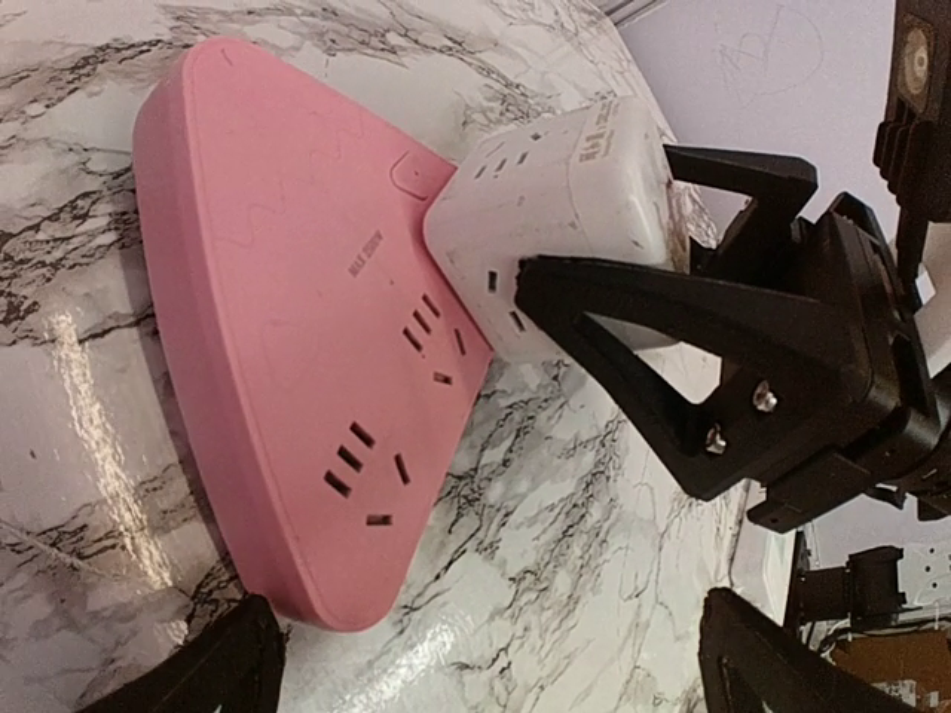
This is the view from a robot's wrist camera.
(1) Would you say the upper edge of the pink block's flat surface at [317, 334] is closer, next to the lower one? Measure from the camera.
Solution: No
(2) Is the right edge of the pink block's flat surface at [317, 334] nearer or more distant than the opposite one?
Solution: More distant
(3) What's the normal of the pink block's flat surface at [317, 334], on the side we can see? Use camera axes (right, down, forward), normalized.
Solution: (0.82, -0.18, -0.54)
